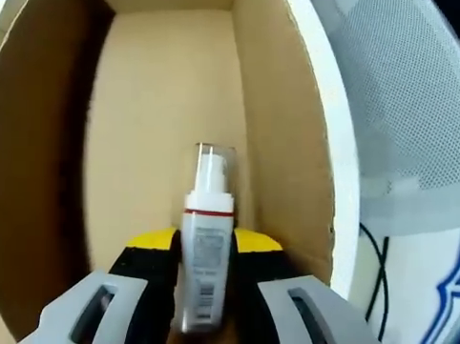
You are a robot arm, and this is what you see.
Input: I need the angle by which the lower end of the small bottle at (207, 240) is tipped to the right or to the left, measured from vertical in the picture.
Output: 4° to the left
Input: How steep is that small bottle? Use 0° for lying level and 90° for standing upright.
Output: 13°
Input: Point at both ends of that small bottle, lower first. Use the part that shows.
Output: (199, 333) and (213, 144)
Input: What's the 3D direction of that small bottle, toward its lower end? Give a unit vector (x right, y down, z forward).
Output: x=-0.02, y=0.95, z=-0.31
